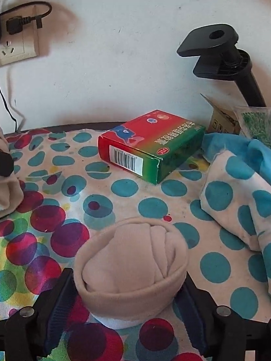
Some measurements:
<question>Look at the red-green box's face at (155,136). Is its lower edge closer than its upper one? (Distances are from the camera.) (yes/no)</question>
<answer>Yes.</answer>
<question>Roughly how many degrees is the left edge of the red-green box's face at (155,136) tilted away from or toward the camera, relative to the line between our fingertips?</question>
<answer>1° away.</answer>
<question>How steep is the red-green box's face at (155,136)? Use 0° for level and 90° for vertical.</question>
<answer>1°.</answer>
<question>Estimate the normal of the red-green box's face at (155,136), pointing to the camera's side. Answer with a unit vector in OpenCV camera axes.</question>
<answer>[0.02, -0.77, -0.64]</answer>
